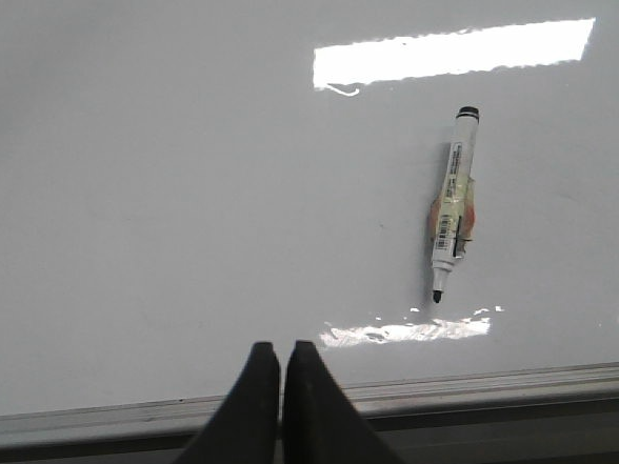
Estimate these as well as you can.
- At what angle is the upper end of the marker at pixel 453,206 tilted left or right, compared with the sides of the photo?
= right by 9 deg
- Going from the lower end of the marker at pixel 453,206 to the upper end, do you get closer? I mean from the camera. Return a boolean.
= false
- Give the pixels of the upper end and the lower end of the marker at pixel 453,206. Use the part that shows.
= 469,106 and 438,302
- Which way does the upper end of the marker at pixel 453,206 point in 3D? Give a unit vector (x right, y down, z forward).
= x=0.20, y=-0.96, z=0.21
